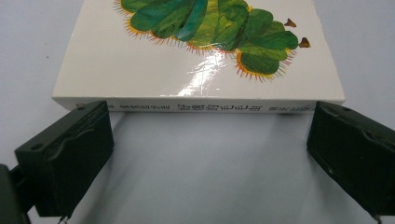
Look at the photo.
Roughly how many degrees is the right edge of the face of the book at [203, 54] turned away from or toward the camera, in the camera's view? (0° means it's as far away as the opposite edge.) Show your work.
Normal (right, down, forward): x=0.02, y=-0.38, z=-0.92
Result: 3° away from the camera.

